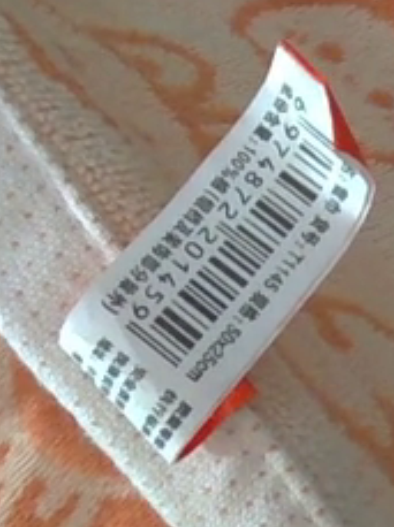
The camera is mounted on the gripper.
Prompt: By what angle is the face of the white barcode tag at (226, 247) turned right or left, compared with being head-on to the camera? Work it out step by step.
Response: Normal (right, down, forward): [-0.04, -0.30, -0.95]
Result: 0 degrees

